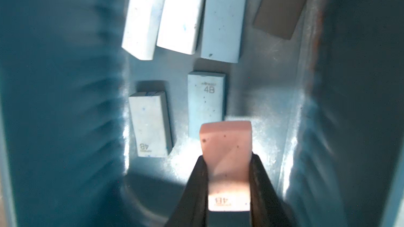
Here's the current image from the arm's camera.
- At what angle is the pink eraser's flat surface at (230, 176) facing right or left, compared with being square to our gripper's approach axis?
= Left by 1 deg
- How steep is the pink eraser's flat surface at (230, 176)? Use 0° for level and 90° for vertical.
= 6 deg
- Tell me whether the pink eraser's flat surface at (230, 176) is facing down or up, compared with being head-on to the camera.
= Down
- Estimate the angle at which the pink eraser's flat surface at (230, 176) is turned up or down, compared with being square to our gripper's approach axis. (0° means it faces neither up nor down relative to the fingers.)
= Up by 15 deg
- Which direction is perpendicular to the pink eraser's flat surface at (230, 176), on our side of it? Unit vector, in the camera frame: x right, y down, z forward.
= x=-0.16, y=0.44, z=-0.88
